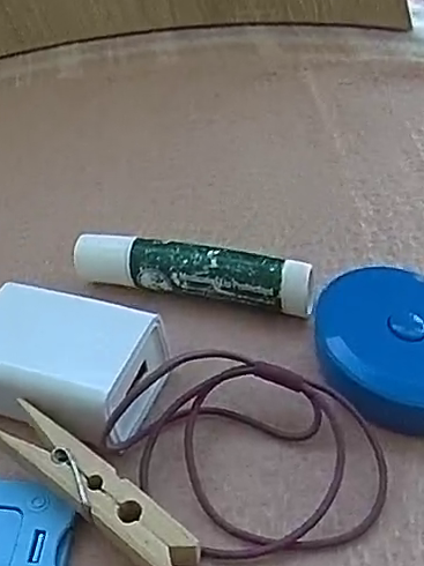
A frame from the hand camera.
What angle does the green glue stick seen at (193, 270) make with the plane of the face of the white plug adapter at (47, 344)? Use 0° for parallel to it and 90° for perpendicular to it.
1 degree
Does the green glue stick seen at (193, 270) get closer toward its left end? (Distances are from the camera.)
no
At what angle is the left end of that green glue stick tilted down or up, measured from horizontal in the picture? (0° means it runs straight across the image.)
up by 9 degrees
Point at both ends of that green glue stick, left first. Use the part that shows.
(74, 255) and (311, 293)
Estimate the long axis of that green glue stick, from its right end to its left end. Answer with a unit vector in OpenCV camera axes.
(-0.95, -0.12, 0.29)
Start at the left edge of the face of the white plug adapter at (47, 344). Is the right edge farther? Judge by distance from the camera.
no
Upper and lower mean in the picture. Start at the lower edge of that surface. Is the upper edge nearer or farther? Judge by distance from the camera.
farther
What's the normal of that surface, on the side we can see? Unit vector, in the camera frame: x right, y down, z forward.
(-0.10, -0.73, -0.68)
